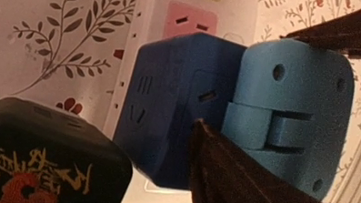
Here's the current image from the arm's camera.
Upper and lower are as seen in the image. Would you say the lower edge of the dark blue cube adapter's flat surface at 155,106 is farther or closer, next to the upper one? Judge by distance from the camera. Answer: Closer.
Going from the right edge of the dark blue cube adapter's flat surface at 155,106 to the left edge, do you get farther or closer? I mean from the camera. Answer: Farther.
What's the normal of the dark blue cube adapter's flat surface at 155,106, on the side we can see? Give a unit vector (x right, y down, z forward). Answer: (-0.82, -0.22, -0.52)
